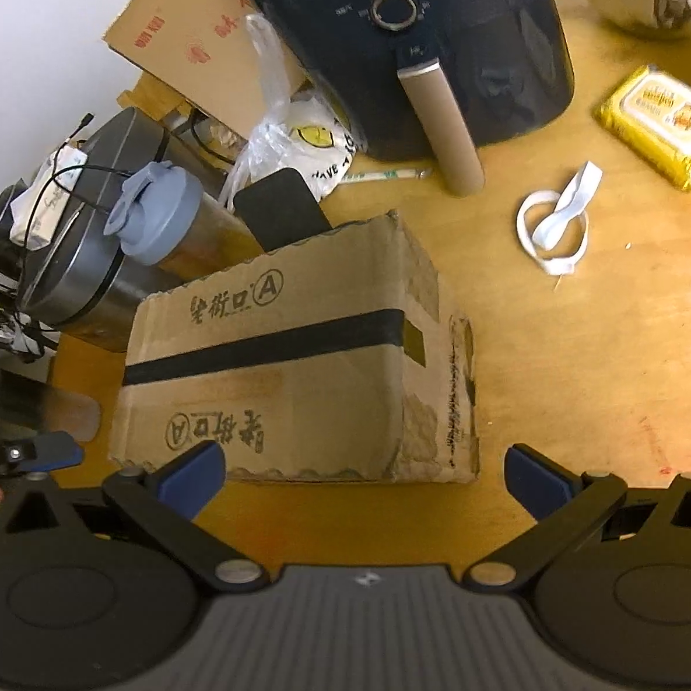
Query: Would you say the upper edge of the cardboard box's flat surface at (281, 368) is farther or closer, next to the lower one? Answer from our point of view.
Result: farther
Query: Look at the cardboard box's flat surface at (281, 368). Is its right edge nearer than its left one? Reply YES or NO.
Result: YES
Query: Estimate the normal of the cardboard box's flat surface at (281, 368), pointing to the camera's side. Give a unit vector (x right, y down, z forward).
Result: (-0.51, -0.30, -0.81)
